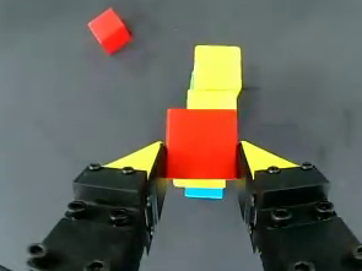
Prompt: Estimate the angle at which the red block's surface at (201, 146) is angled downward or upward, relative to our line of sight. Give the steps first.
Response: Normal (right, down, forward): [0.01, -0.18, -0.98]
Result: up by 8°

